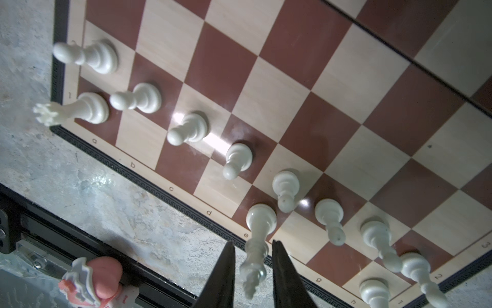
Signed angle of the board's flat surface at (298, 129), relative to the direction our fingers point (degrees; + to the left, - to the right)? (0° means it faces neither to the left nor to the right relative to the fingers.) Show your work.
Normal (right, down, forward): x=-0.20, y=0.35, z=-0.92
Fingers: x=0.02, y=-0.46, z=0.89
Result: 10
